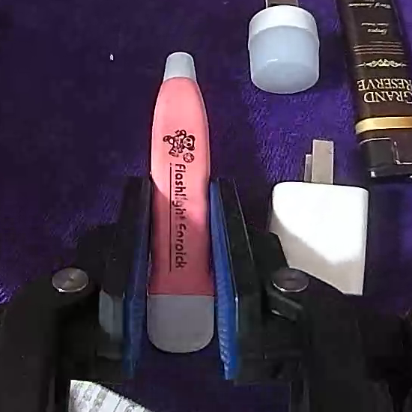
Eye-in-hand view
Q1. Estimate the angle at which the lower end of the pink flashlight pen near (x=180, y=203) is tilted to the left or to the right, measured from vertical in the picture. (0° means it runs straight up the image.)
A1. 0°

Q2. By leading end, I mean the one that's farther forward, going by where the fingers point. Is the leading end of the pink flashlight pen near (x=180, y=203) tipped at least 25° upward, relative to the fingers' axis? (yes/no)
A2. yes

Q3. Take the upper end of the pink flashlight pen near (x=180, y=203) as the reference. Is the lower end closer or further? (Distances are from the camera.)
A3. closer

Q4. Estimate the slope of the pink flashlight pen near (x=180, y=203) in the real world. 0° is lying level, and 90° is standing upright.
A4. 3°

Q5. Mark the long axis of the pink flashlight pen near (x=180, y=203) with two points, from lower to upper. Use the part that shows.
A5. (x=181, y=352) and (x=179, y=52)

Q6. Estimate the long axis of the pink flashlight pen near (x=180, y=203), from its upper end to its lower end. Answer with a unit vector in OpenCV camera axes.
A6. [0.03, 0.97, -0.25]

